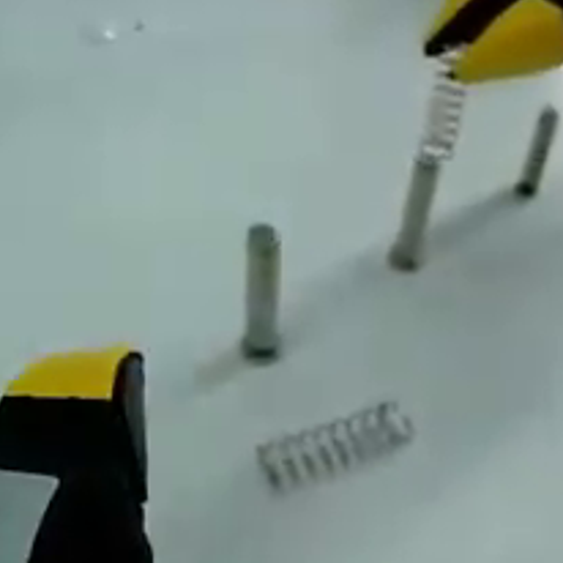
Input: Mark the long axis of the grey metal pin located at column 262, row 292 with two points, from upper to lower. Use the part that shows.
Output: column 263, row 225 and column 262, row 359
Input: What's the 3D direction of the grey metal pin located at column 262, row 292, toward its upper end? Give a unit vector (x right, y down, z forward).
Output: (0.05, -0.75, -0.66)
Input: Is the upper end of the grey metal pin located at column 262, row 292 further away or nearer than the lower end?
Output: Nearer
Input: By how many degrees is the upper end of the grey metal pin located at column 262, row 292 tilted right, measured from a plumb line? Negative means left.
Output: 0
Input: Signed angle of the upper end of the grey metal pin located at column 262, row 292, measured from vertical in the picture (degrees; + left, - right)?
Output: 0
